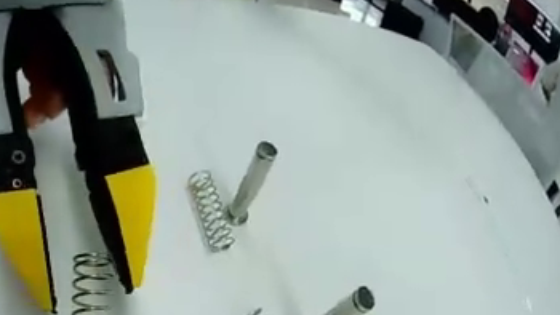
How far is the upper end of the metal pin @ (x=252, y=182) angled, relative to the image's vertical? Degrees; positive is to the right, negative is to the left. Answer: 26
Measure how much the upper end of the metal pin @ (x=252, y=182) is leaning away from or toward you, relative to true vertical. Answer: 2° toward me
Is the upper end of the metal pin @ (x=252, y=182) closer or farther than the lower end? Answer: Closer
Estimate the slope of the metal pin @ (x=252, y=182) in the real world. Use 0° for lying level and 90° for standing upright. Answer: 88°
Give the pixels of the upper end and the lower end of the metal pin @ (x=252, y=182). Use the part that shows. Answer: (x=270, y=143) and (x=231, y=221)
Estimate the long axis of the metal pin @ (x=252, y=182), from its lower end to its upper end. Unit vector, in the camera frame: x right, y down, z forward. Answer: (0.38, -0.69, -0.62)
